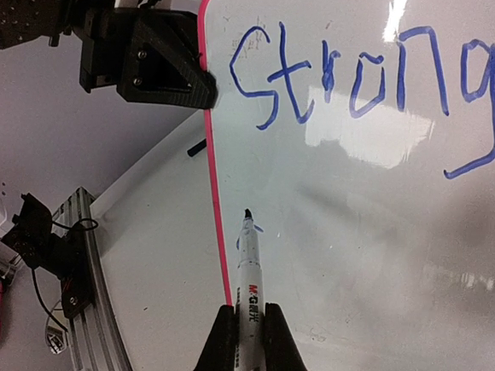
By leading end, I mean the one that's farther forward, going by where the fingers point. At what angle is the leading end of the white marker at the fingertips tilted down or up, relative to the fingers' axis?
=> 0°
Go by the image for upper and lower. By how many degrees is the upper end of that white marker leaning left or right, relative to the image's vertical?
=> 1° left
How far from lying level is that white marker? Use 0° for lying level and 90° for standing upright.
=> 17°
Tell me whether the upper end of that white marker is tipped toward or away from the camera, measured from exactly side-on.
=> Away from the camera
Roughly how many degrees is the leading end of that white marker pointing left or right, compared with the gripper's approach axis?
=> 1° left
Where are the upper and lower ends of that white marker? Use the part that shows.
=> column 248, row 209 and column 251, row 370
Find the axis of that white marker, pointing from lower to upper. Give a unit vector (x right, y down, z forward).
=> x=-0.01, y=-0.50, z=0.86
